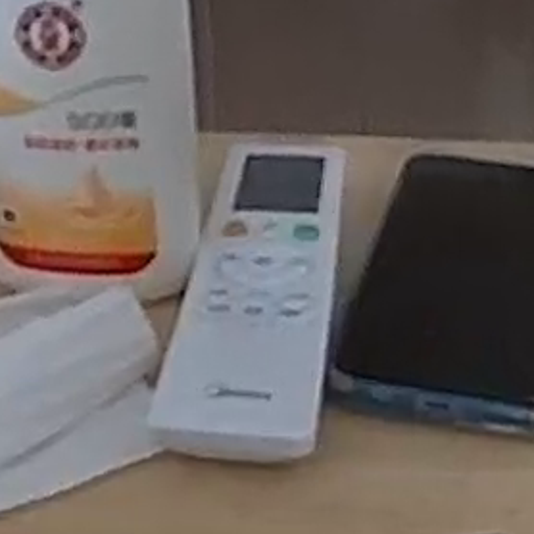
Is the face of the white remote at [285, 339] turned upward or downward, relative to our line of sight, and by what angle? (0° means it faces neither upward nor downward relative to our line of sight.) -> 55 degrees up
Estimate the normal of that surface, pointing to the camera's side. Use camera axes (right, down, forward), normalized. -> x=0.00, y=-0.85, z=-0.52
